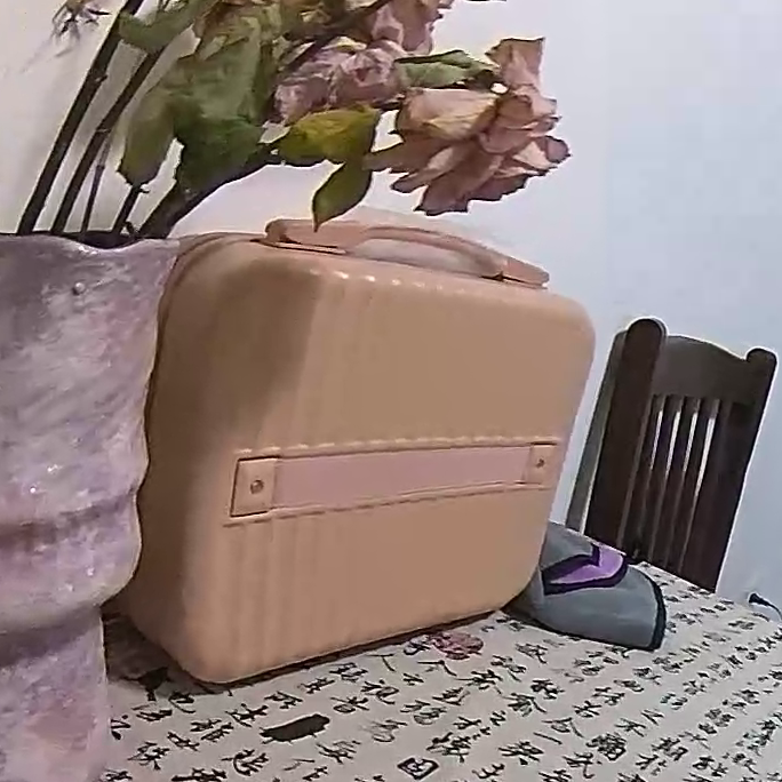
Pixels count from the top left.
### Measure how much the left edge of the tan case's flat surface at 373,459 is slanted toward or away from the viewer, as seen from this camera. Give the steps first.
Normal (right, down, forward): (0.62, 0.25, -0.74)
Result: Toward the viewer by 40 degrees

